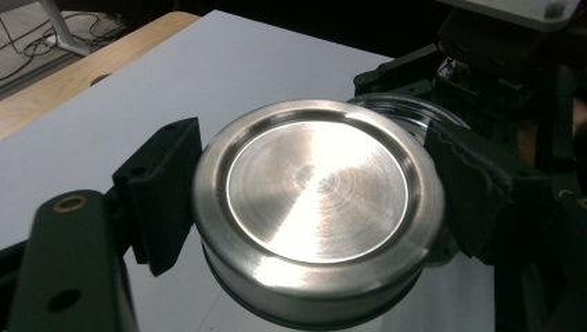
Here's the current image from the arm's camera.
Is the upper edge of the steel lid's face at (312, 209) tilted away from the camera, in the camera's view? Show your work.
Normal (right, down, forward): (0.02, -0.64, -0.77)
Result: yes
